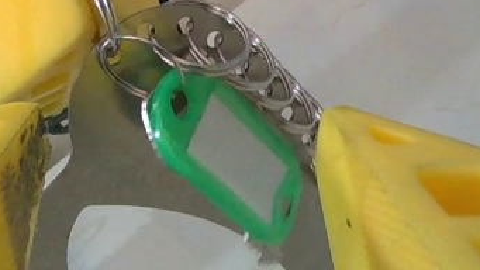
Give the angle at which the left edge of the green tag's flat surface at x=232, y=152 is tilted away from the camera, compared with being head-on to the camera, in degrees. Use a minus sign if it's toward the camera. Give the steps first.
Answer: Normal (right, down, forward): x=0.47, y=-0.12, z=-0.87
Result: -28
